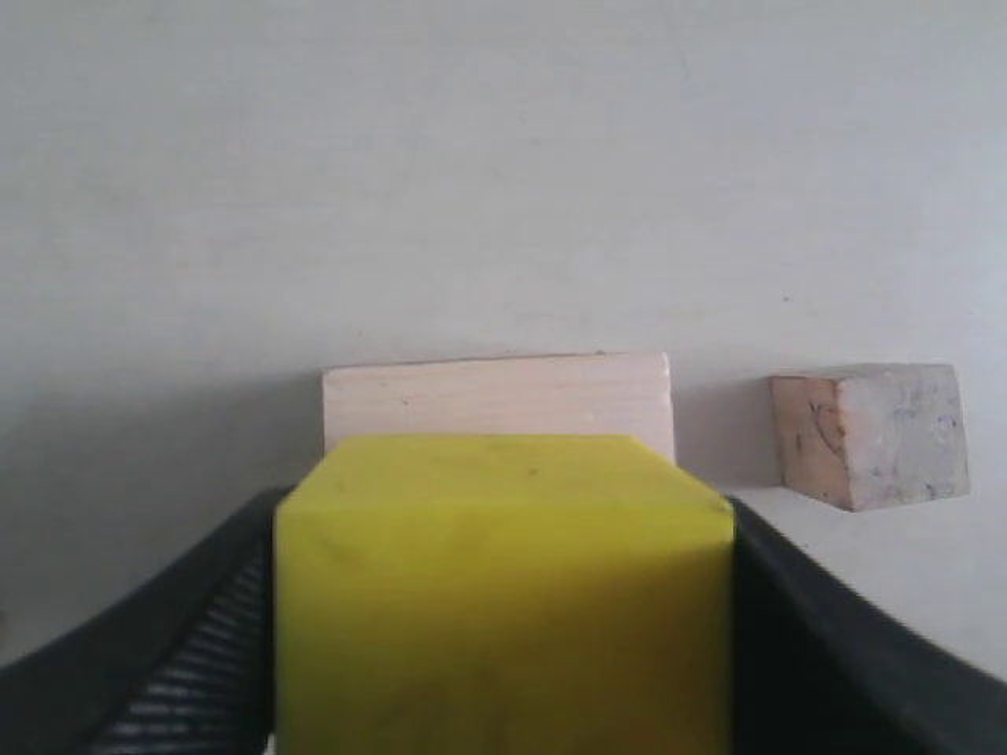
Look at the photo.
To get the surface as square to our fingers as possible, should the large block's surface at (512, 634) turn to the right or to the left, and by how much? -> Turn it to the left by 5 deg.
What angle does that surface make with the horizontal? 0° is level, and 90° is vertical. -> 4 deg.
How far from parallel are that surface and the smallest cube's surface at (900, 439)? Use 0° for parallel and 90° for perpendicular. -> 4 deg.
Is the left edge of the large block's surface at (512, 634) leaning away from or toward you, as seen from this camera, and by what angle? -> Toward me by 6 deg.
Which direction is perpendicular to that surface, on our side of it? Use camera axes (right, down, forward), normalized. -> (0.09, 0.00, -1.00)
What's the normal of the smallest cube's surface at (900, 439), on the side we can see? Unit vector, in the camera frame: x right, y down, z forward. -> (0.15, 0.01, -0.99)
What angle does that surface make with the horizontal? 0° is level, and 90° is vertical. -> 1 deg.
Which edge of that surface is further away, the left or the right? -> The right edge.
